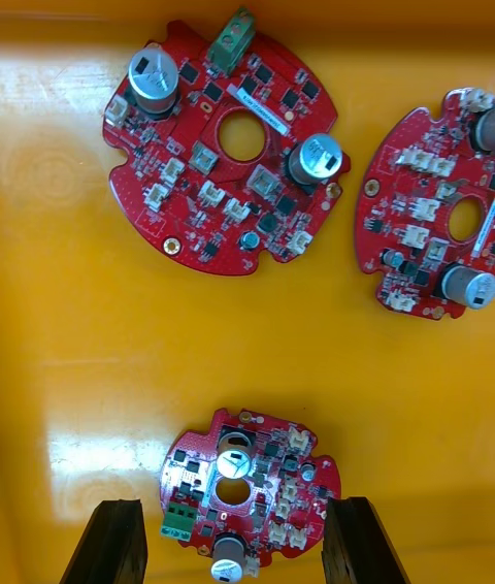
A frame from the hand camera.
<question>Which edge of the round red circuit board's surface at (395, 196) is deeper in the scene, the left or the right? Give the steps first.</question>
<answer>Normal (right, down, forward): (0.28, 0.27, -0.92)
Result: right</answer>
